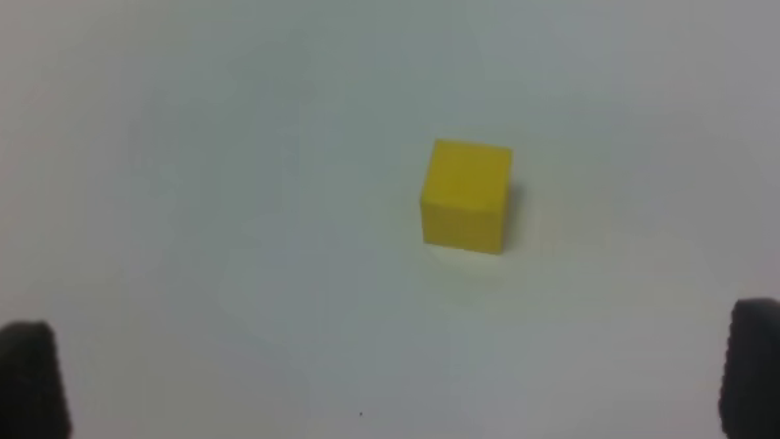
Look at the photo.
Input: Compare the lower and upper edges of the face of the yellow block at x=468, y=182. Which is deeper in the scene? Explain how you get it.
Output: Normal (right, down, forward): x=-0.07, y=-0.51, z=-0.85
Result: Upper.
